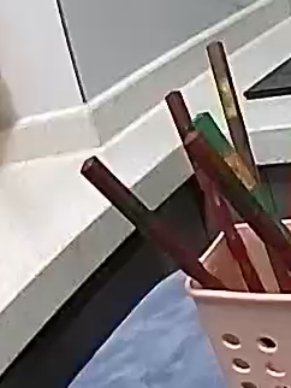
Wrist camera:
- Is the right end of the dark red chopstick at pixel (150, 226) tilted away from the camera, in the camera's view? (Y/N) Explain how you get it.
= Ends: right (219, 290); left (84, 160)
Axis, left to right (right, down, forward): x=0.66, y=0.63, z=0.41
Result: Y
